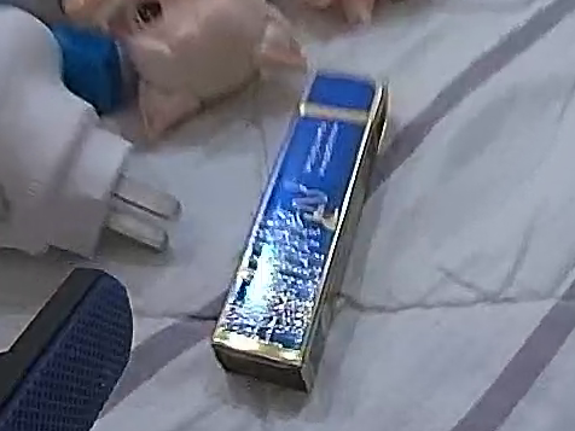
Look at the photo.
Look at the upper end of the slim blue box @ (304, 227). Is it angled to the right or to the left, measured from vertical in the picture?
Right

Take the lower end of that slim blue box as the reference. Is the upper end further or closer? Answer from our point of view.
Further

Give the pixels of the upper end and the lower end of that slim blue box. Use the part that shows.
(349, 72) and (262, 381)

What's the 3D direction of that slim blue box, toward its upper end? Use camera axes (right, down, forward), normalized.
[0.26, -0.83, 0.49]

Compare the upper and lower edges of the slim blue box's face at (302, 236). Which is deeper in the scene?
Upper

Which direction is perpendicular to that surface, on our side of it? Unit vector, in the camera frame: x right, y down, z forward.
[-0.03, -0.51, -0.86]

